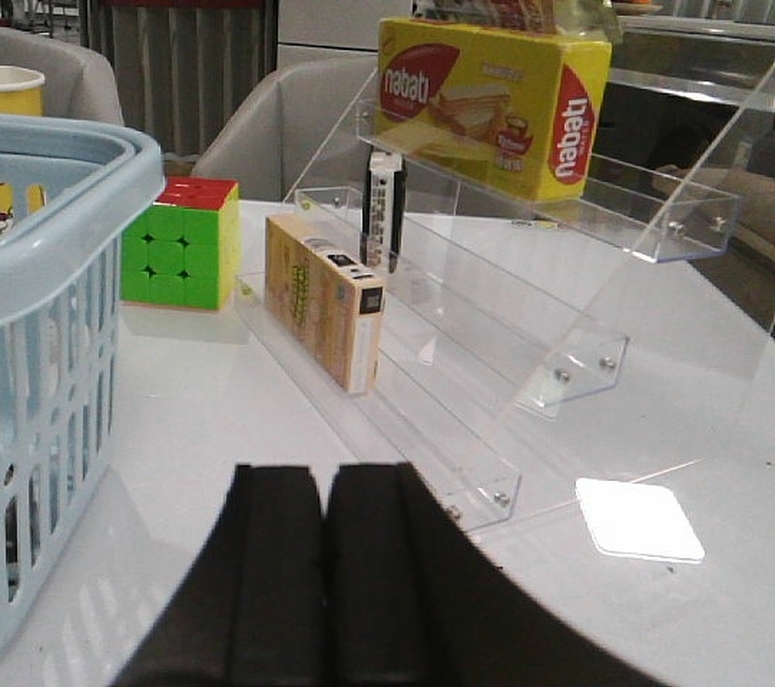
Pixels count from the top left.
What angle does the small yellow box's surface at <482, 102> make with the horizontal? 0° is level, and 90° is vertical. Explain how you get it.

Normal (right, down, forward): [-0.85, 0.19, -0.49]
Up: [0.10, -0.88, -0.46]
Result: 88 degrees

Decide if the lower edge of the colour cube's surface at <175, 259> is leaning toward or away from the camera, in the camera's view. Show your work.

Normal (right, down, forward): [0.02, 0.48, -0.88]
Result: Away

